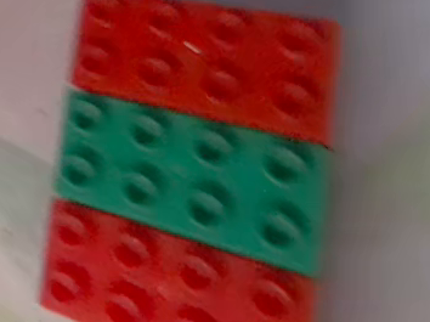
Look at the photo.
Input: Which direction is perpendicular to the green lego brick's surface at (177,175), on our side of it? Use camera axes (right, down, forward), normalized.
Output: [-0.15, -0.11, -0.98]
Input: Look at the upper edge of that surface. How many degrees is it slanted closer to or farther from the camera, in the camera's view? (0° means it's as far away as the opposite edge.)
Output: farther from the camera by 6 degrees
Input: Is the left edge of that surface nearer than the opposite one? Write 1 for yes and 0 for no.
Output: 0
